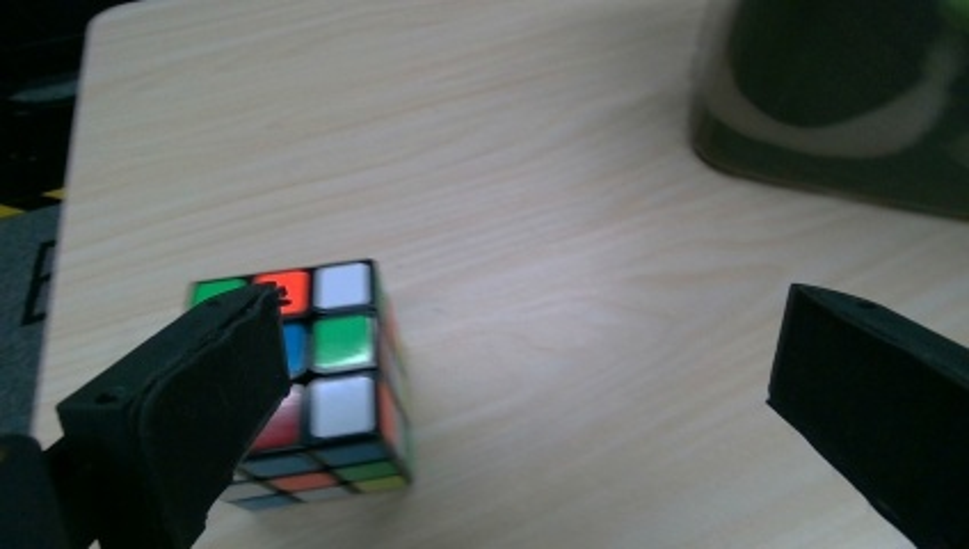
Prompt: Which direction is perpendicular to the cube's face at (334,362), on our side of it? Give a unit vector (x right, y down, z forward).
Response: [-0.05, -0.56, -0.83]

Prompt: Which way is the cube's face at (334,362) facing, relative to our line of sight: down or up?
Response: Up

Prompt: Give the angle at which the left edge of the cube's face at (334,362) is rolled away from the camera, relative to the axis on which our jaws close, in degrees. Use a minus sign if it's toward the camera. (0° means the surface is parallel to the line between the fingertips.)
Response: 3

